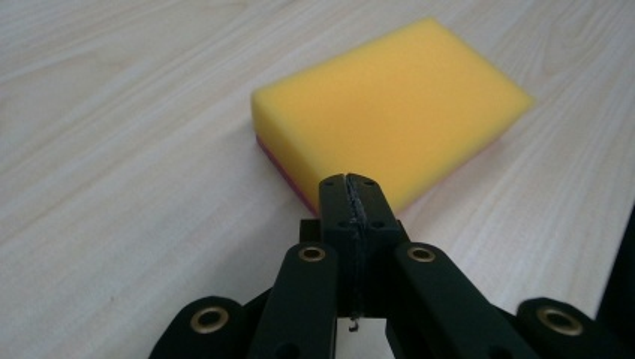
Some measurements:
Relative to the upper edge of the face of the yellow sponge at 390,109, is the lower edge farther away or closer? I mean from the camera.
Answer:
Closer
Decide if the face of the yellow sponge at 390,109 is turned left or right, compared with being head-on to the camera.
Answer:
Right
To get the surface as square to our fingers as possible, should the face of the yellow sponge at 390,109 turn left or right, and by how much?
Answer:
Turn it 9° left
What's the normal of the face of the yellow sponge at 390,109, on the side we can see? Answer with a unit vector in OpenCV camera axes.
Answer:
(0.11, -0.44, -0.89)
